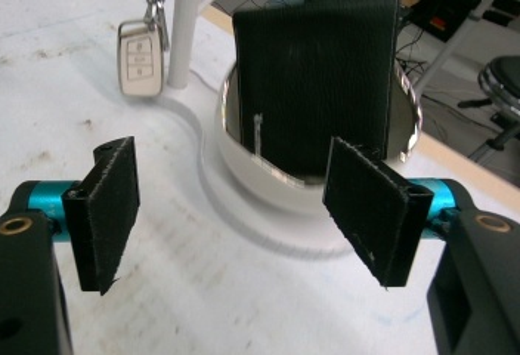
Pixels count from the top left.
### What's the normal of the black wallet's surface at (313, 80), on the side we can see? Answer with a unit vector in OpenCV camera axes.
(-0.27, 0.28, -0.92)

